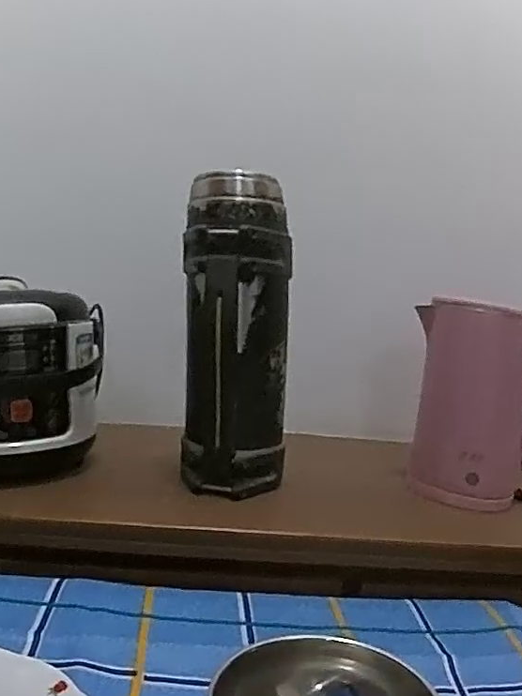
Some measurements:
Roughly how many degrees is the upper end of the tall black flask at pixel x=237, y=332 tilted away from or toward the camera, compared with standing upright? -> Away by 1°
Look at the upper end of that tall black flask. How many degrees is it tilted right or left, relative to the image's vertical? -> 0°
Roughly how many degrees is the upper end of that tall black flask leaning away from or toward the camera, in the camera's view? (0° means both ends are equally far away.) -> Toward by 2°
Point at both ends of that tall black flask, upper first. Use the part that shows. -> x=234, y=169 and x=231, y=497
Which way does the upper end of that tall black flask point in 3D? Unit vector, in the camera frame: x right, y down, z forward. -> x=0.04, y=-1.00, z=-0.05
